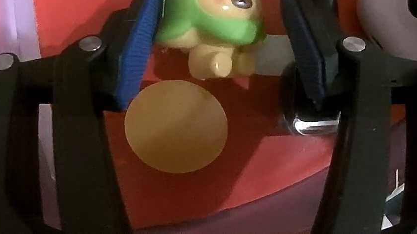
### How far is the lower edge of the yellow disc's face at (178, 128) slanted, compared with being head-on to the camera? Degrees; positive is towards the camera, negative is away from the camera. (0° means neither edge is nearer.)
-5

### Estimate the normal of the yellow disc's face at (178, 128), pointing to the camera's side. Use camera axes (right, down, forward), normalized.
(0.06, 0.04, -1.00)

